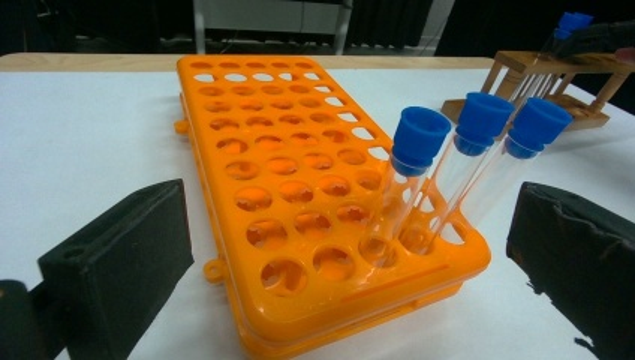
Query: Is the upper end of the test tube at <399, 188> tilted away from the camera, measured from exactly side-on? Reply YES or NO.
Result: NO
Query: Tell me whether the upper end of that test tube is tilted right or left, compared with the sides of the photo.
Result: Right
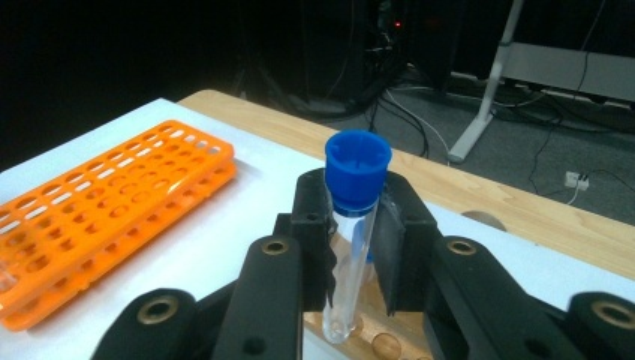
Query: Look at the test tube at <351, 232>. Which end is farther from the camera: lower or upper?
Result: Lower
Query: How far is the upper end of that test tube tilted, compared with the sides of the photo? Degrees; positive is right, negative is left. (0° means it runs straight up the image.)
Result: 5
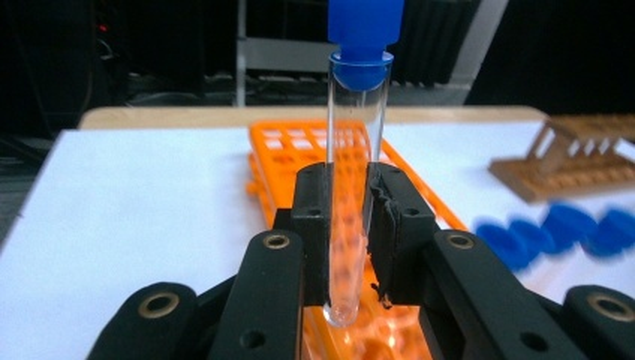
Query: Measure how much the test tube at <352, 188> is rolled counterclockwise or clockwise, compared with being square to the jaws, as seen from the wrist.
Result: 1° clockwise
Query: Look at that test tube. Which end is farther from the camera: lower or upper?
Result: Lower
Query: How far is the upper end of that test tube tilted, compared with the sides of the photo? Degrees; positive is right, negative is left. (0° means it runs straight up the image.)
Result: 4
